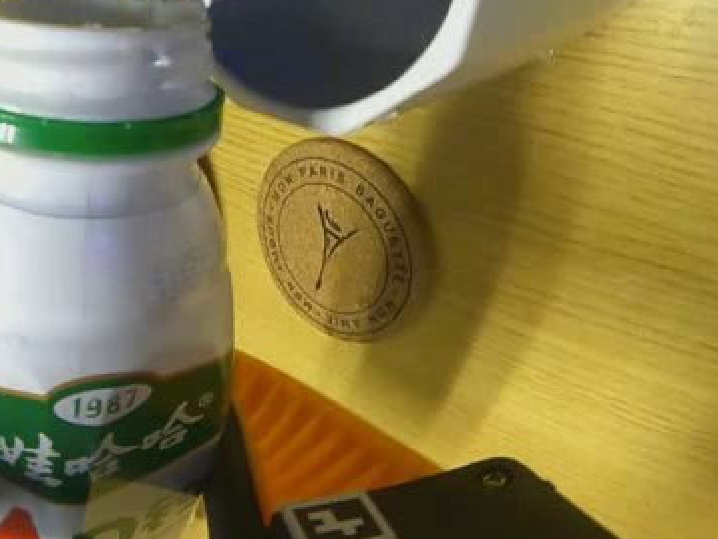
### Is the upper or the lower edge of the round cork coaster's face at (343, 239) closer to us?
The upper edge.

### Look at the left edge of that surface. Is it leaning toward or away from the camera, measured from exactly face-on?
Away from the camera.

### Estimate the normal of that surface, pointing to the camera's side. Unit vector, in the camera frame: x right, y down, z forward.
[-0.67, 0.37, -0.64]

